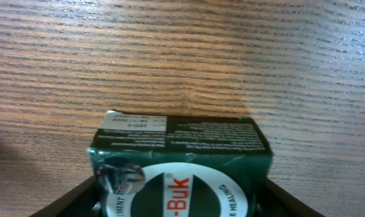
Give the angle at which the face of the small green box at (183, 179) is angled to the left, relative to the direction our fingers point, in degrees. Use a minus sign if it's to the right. -1
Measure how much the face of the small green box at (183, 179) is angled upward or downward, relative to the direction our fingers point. 4 degrees upward
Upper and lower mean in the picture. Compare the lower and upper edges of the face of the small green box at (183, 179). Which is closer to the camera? the upper edge
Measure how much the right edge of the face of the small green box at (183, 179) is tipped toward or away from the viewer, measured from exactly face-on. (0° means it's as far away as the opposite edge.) 2 degrees away from the viewer
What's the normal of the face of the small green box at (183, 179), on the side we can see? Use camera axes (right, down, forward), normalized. x=0.02, y=0.37, z=-0.93
